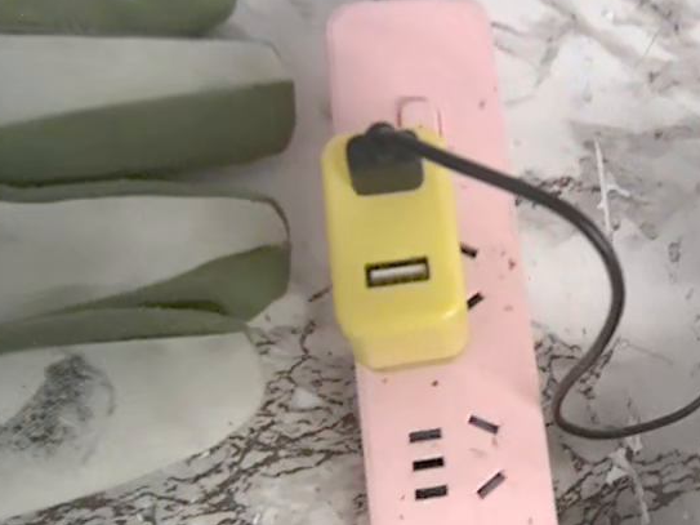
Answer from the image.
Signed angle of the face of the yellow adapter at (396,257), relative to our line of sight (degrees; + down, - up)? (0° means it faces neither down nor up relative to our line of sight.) -13
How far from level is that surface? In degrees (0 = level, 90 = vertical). 21 degrees
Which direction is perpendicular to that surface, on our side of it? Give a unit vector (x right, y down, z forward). x=-0.04, y=-0.22, z=-0.97
